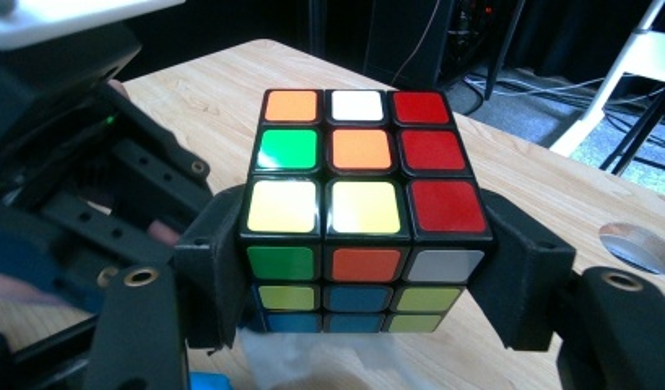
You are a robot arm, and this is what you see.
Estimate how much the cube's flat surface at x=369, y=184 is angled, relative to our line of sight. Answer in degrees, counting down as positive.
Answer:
-38
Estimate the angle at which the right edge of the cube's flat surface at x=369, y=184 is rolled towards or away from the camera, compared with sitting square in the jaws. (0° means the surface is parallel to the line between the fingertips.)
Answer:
0 deg.
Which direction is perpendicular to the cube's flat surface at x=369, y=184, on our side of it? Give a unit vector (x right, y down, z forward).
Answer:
x=0.04, y=-0.58, z=-0.81
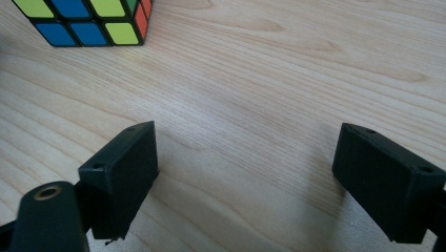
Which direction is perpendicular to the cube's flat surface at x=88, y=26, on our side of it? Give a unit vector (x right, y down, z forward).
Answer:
x=0.01, y=0.89, z=-0.46
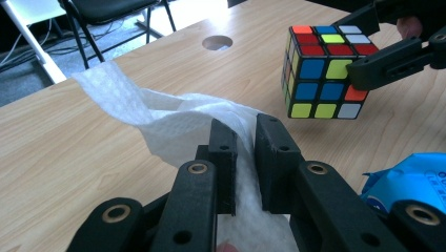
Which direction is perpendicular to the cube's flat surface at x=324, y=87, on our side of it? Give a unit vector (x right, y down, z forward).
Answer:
x=-0.09, y=0.69, z=-0.71
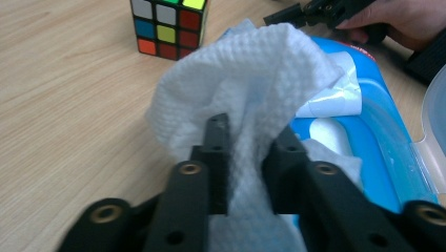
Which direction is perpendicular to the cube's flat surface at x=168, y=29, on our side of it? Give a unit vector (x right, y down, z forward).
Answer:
x=-0.13, y=0.85, z=-0.52
